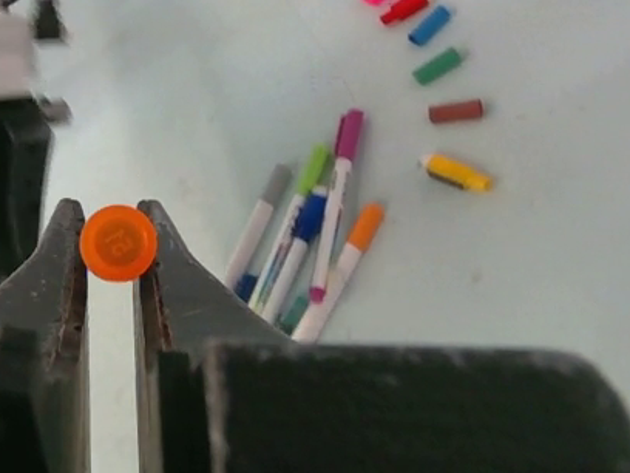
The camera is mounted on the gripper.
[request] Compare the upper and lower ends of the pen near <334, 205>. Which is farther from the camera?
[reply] the upper end
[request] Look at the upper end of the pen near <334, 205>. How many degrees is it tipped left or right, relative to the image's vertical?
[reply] 12 deg right
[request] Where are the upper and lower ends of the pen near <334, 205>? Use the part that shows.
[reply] <354, 108> and <314, 303>
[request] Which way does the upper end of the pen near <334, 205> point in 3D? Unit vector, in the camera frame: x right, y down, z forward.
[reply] x=0.20, y=-0.87, z=0.46
